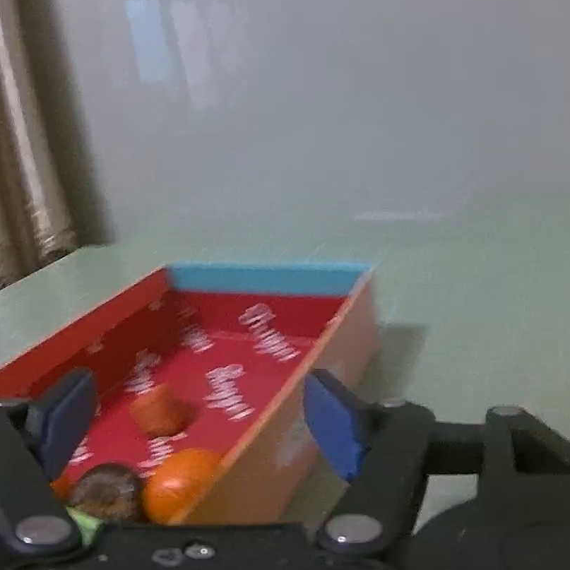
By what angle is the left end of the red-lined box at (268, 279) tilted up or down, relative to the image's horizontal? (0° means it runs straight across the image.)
0 degrees
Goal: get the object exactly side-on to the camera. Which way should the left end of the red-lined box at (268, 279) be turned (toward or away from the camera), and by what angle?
turn it toward the camera by 30 degrees
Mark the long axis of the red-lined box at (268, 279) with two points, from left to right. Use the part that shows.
(167, 278) and (369, 280)
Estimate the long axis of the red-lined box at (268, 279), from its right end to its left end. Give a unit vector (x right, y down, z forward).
[-0.89, -0.01, 0.45]
